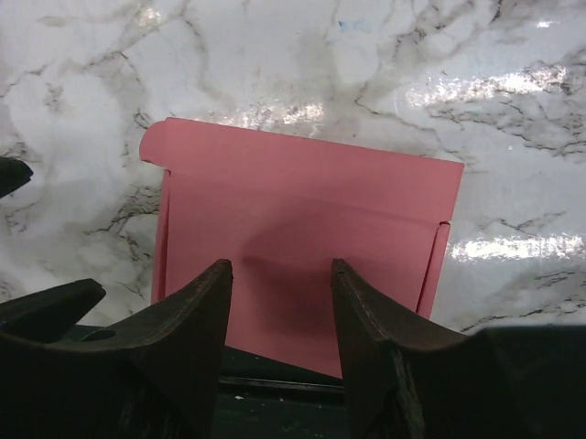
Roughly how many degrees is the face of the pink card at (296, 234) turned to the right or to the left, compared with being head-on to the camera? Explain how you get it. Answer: Normal (right, down, forward): x=-0.22, y=0.20, z=-0.96
Result: to the left by 12°
